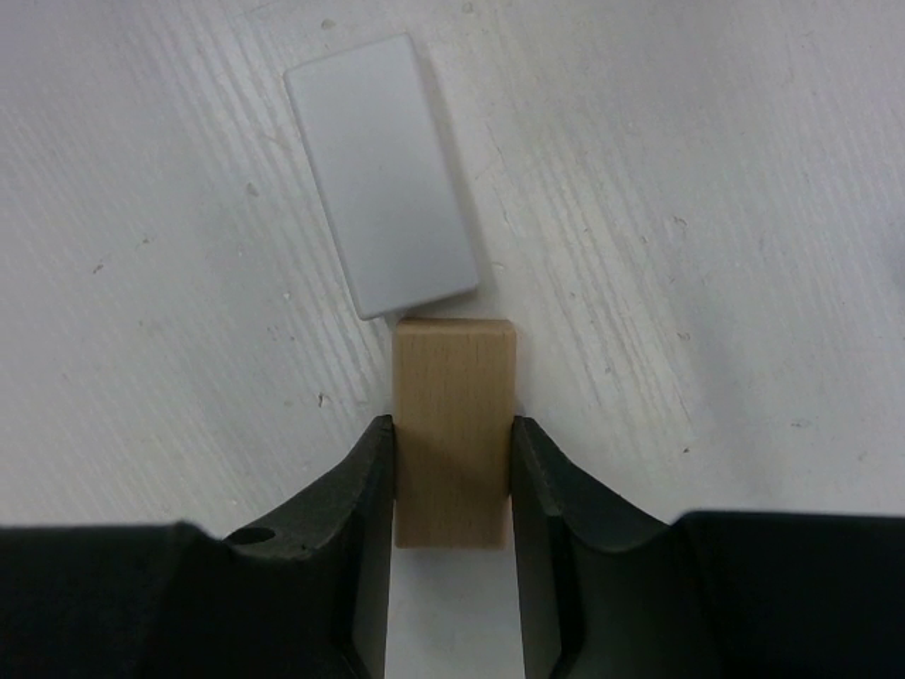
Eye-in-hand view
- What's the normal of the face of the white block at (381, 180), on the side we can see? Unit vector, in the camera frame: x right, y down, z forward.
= x=-0.01, y=0.17, z=-0.99
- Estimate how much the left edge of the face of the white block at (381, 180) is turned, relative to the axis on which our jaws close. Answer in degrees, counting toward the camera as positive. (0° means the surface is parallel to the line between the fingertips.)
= 1
